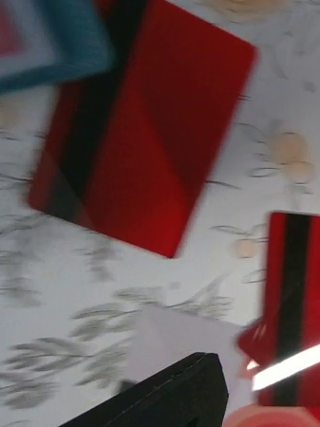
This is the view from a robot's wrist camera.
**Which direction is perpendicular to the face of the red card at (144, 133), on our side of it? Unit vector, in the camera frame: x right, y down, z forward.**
[-0.35, 0.24, -0.91]

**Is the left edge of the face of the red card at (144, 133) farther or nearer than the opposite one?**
Farther.

